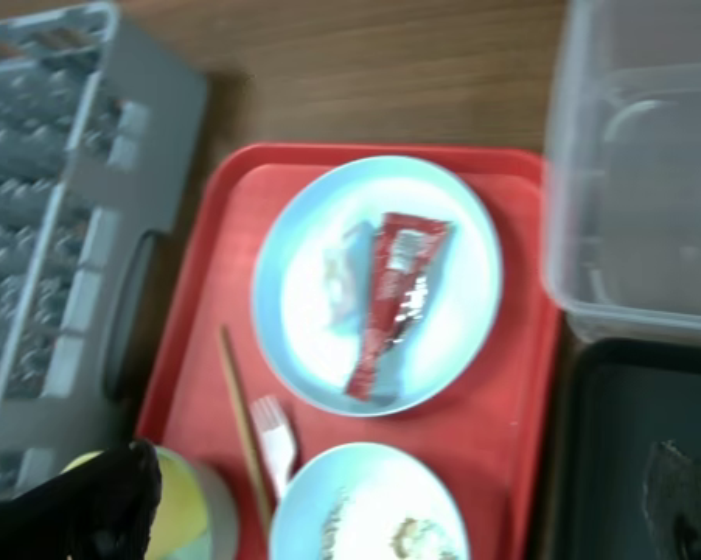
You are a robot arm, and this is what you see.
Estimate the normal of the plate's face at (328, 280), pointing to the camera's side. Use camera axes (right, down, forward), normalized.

x=-0.48, y=-0.22, z=-0.85

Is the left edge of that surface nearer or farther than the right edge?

Farther

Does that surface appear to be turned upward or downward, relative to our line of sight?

Up

